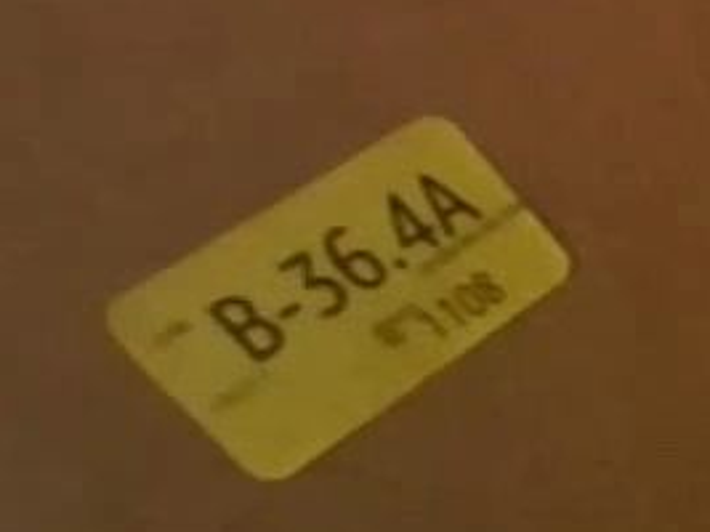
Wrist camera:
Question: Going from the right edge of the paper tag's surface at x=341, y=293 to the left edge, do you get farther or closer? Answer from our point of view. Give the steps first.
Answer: Normal (right, down, forward): [0.36, -0.23, -0.90]
Result: Closer

